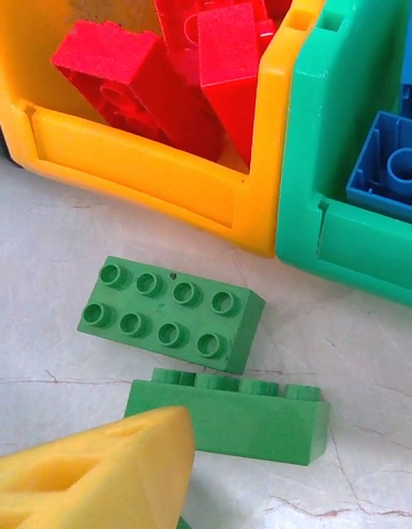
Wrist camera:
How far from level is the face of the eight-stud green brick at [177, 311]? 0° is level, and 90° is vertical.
2 degrees

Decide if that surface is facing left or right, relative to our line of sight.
left

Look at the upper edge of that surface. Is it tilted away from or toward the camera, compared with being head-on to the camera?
away

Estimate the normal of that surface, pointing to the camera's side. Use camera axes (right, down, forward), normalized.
[-0.39, -0.33, -0.86]

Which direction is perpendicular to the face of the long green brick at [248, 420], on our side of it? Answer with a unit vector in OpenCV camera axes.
[-0.40, -0.28, -0.87]

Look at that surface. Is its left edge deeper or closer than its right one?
deeper

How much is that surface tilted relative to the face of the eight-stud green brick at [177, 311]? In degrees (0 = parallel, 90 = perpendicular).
3 degrees

